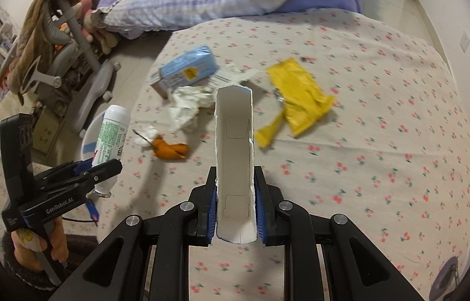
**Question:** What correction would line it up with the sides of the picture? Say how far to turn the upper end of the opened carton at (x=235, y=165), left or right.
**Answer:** turn it right by 1 degree

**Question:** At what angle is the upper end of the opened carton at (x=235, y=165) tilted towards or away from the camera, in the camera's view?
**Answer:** away by 4 degrees

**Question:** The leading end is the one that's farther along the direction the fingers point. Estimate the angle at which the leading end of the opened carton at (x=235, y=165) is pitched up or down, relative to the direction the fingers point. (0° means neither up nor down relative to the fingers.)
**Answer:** up by 60 degrees

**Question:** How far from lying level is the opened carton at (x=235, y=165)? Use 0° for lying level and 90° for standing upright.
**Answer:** 11 degrees

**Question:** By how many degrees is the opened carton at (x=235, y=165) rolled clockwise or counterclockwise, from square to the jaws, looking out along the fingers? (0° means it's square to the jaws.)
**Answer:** counterclockwise by 1 degree

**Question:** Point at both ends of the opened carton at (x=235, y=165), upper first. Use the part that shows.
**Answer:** (x=234, y=84) and (x=236, y=244)

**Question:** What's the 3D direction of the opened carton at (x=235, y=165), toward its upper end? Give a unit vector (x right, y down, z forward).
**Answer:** (-0.01, -0.99, 0.13)

